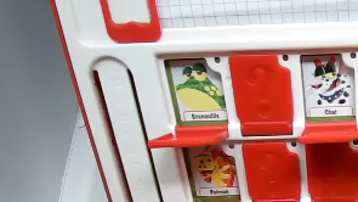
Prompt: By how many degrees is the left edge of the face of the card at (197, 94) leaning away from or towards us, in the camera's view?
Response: 19° away

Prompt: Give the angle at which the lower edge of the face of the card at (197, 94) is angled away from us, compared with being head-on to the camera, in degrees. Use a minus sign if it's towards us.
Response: 6

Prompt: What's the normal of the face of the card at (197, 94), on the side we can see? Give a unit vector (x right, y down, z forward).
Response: (-0.36, 0.12, -0.92)

